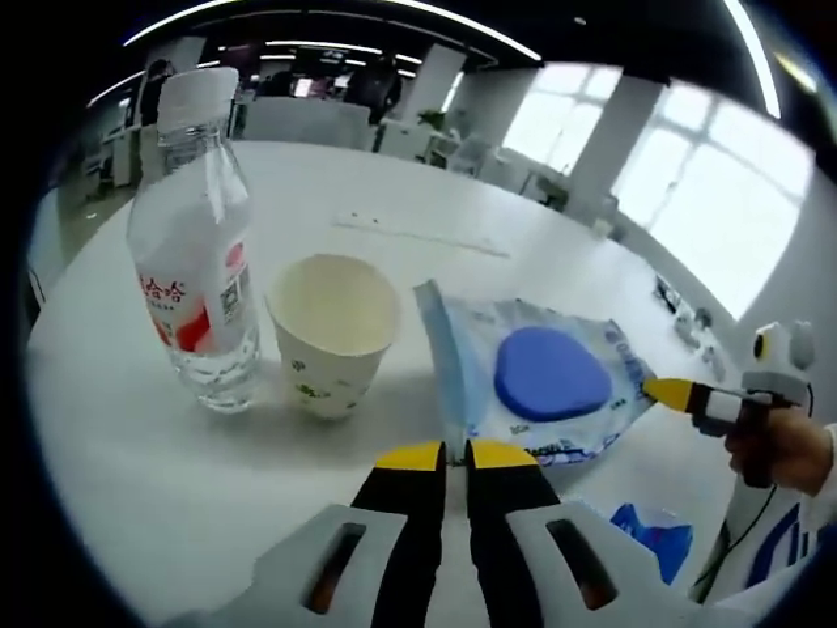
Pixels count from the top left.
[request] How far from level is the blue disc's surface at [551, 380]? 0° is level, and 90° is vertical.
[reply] 7°
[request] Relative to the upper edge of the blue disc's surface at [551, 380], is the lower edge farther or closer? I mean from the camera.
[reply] closer
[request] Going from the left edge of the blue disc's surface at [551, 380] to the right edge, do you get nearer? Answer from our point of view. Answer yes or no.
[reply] no
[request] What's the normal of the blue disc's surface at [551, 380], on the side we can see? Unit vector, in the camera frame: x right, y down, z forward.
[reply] [0.29, -0.64, -0.71]
